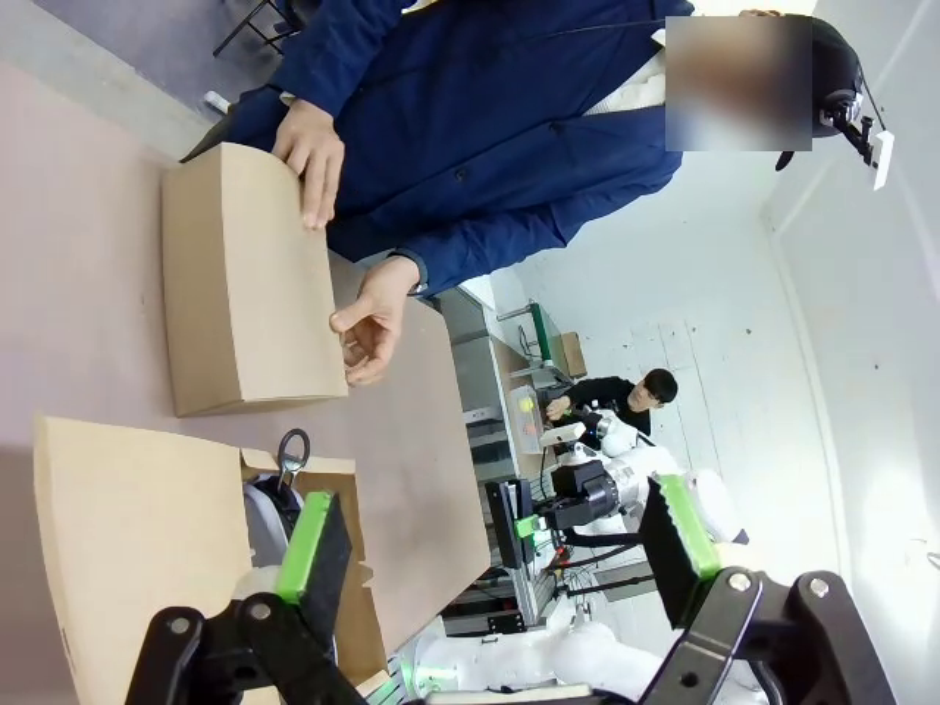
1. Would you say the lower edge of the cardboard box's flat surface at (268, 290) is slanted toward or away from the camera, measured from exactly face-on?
toward
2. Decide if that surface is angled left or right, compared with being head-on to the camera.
right
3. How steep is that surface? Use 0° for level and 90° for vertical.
1°
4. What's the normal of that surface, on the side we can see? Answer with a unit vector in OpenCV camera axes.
[0.93, -0.23, -0.29]
